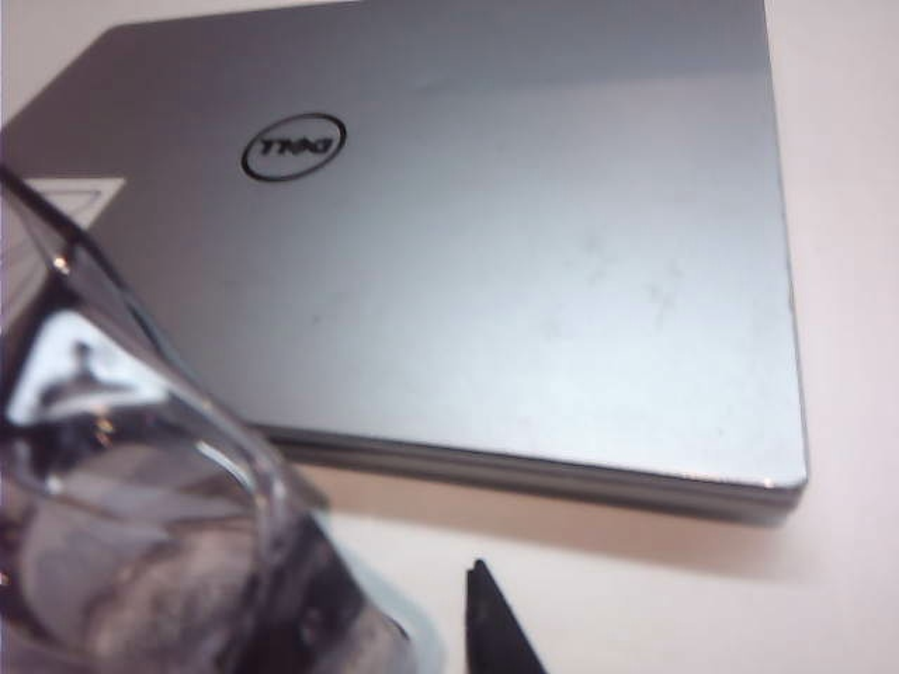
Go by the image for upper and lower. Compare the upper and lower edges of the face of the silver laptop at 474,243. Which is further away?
The upper edge
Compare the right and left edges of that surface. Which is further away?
The left edge
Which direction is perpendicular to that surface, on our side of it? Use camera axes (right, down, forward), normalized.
[-0.20, -0.61, -0.77]
